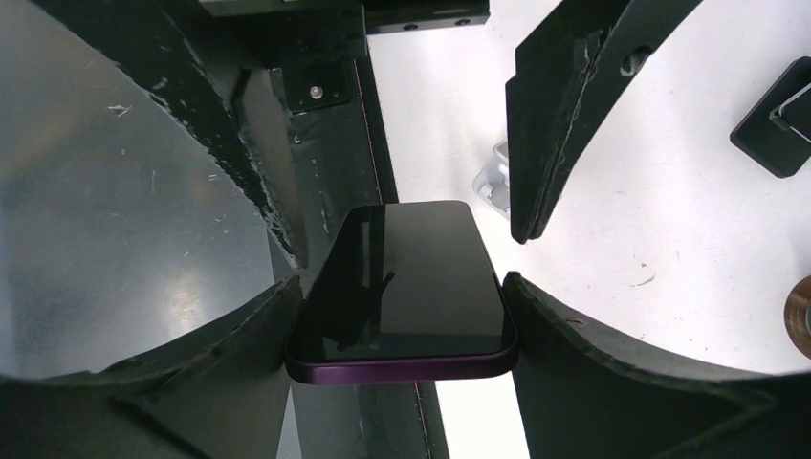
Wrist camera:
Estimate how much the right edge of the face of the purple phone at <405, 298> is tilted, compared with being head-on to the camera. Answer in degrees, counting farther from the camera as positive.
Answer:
-5
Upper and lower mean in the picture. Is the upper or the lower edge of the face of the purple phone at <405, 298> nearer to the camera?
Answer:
lower
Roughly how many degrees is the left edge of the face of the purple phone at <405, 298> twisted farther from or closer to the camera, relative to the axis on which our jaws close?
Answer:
3° farther
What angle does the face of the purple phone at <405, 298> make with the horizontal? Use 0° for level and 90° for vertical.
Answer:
59°
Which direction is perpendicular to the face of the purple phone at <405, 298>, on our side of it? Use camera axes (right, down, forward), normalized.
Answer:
x=-0.05, y=-0.91, z=-0.42
